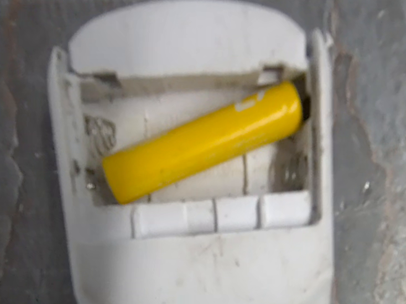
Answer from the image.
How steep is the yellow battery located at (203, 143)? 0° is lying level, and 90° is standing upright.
5 degrees.
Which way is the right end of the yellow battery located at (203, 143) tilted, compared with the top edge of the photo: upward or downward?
Upward.
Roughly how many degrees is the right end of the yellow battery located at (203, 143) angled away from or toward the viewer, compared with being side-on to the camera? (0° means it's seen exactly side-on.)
3 degrees away from the viewer.
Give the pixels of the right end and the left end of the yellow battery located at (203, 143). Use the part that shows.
(302, 100) and (107, 183)
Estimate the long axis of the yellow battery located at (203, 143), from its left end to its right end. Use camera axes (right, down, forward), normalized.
(0.93, -0.36, 0.03)
